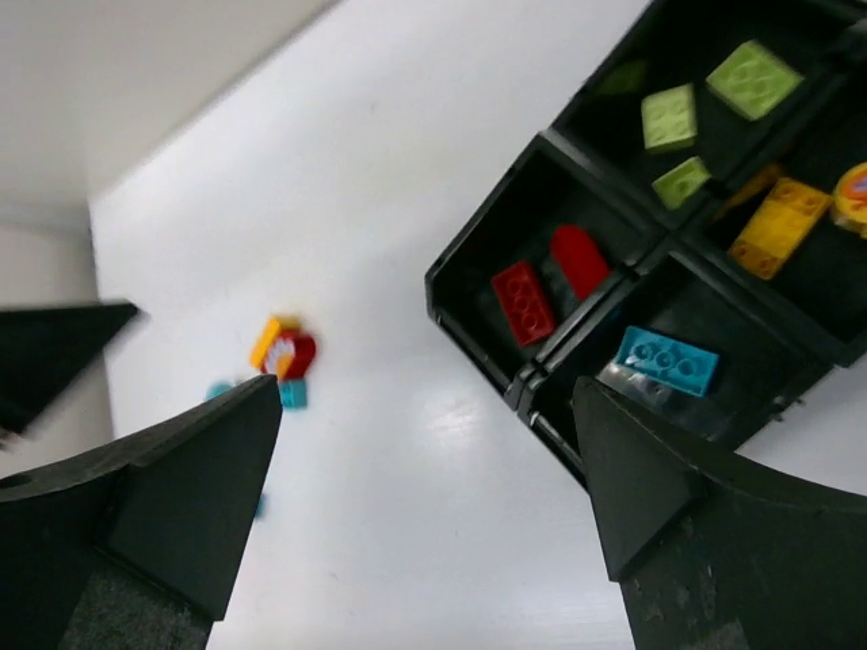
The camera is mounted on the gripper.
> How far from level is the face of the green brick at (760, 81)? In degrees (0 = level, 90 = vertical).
6 degrees
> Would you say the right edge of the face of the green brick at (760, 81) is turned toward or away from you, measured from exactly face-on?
toward
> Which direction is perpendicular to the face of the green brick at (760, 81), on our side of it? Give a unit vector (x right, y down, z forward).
[-0.62, -0.03, -0.79]
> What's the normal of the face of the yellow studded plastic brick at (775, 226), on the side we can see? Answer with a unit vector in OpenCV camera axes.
[-0.50, -0.06, -0.86]
